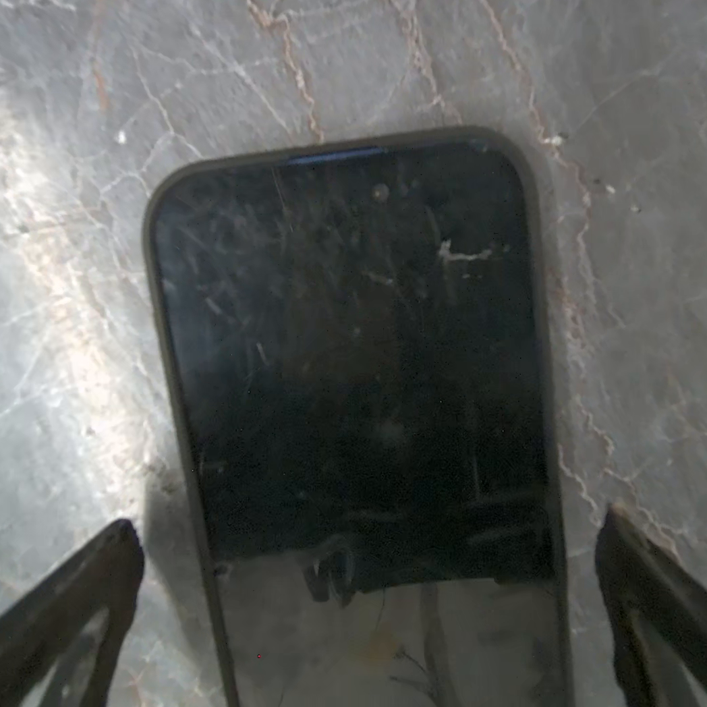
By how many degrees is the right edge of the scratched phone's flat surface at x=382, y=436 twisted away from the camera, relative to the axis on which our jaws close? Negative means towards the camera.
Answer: 2
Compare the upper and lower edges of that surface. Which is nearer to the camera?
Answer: upper
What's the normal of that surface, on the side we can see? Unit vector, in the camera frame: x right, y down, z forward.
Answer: [0.02, 0.28, -0.96]
